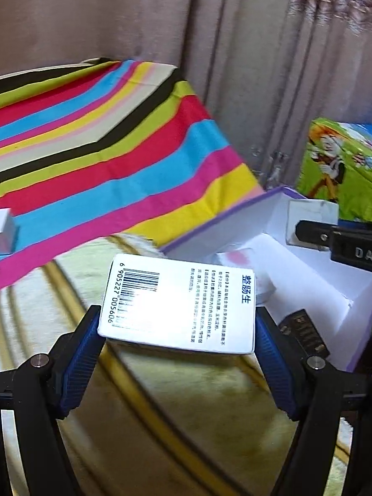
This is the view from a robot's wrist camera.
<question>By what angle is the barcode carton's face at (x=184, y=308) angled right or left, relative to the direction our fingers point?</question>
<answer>2° right</answer>
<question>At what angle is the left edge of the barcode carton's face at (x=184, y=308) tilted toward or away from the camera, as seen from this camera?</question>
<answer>4° toward the camera</answer>
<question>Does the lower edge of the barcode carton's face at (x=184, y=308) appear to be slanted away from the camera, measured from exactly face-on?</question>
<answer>no</answer>
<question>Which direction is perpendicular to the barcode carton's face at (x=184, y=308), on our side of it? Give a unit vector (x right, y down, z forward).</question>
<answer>[0.07, -0.44, -0.89]</answer>
